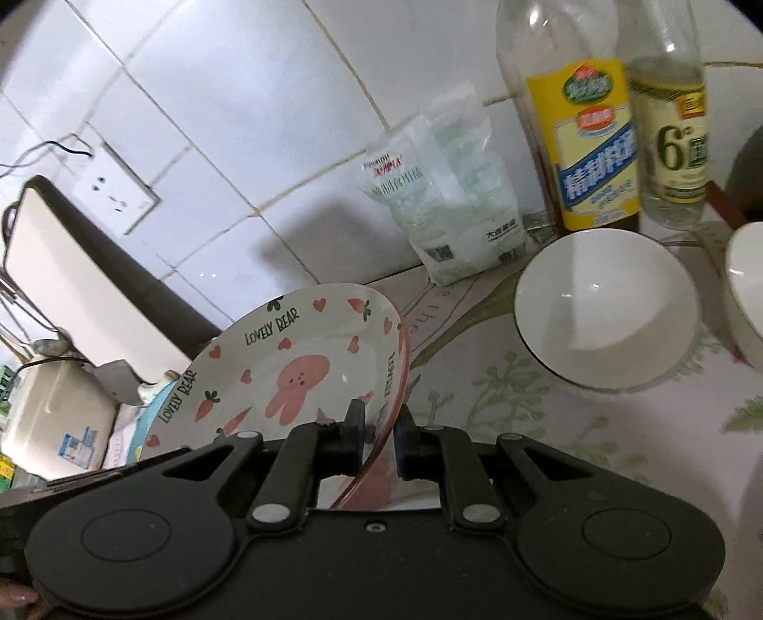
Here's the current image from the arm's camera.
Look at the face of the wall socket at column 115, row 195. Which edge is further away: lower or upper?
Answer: the lower edge
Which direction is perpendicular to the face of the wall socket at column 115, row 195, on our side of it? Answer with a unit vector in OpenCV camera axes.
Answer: [-0.03, 0.75, -0.66]
